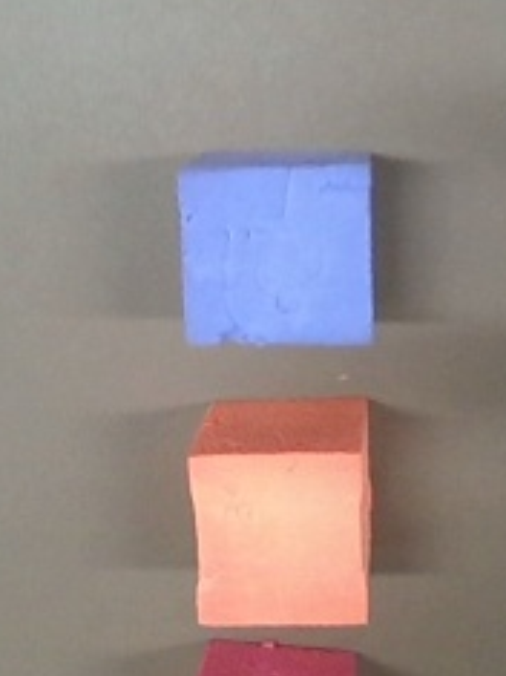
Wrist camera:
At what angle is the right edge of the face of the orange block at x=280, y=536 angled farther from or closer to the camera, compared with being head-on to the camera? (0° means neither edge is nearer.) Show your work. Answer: Normal (right, down, forward): [-0.09, 0.28, -0.96]
Result: closer by 4°
